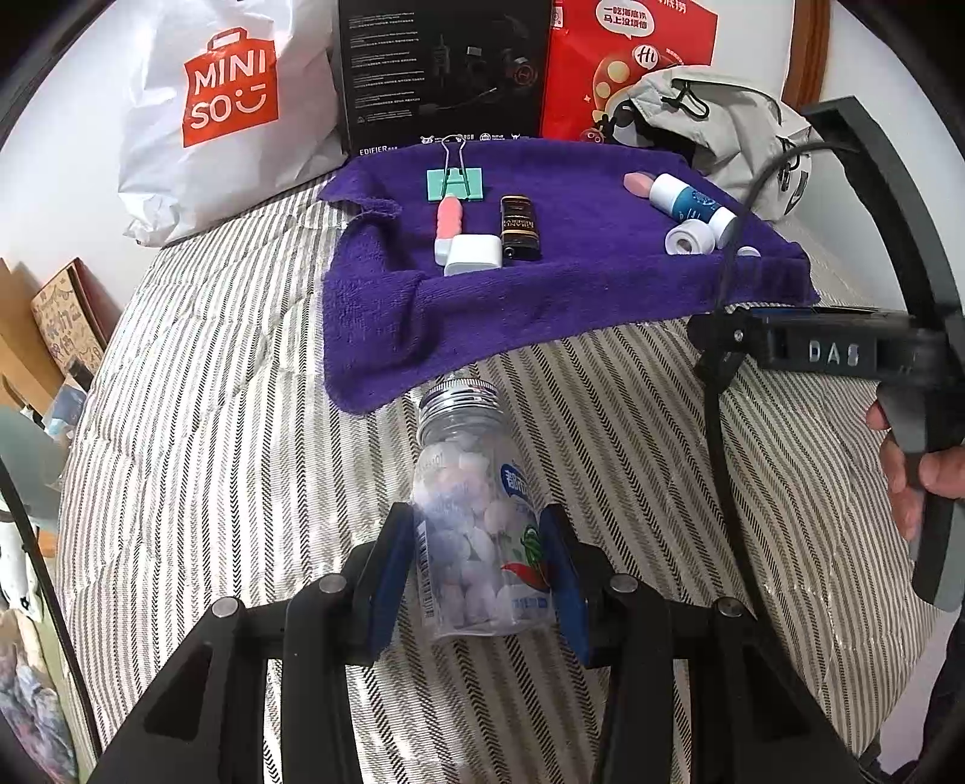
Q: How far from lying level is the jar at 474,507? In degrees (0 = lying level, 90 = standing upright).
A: 8°
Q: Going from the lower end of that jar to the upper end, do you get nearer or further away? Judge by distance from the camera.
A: further away
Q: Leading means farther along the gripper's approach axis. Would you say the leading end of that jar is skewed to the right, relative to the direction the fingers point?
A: no
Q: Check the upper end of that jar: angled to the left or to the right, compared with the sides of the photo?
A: left
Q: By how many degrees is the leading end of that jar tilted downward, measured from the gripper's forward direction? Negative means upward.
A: -35
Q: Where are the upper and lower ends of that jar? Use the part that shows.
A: 456,376 and 494,637
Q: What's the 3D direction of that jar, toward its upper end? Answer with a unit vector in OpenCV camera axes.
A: (-0.14, -0.72, 0.68)
